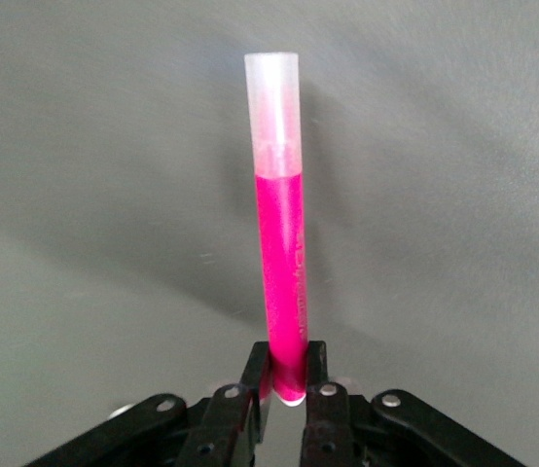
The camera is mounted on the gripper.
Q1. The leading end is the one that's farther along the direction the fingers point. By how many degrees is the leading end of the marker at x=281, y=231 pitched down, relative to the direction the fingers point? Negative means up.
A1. 73

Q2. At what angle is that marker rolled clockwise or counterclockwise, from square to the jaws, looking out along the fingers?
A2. 0 deg

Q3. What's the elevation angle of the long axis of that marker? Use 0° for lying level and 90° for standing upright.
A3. 3 deg

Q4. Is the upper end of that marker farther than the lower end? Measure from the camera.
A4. no

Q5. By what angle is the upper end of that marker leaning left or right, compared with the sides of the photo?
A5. left by 3 deg

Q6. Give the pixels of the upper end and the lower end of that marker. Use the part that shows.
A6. x=271, y=53 and x=292, y=405

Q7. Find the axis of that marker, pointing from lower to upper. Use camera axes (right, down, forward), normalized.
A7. (-0.06, -0.93, -0.36)

